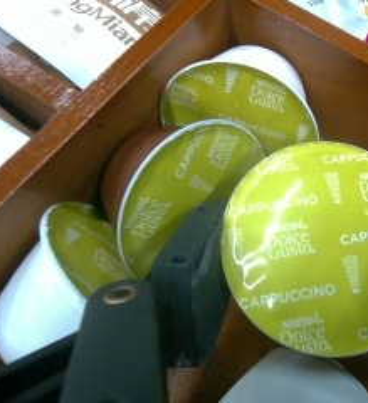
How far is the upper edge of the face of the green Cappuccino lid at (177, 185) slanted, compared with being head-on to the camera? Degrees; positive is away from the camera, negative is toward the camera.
-13
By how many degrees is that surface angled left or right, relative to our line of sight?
30 degrees right
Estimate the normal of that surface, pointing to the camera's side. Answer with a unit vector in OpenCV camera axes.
[0.51, 0.23, -0.83]
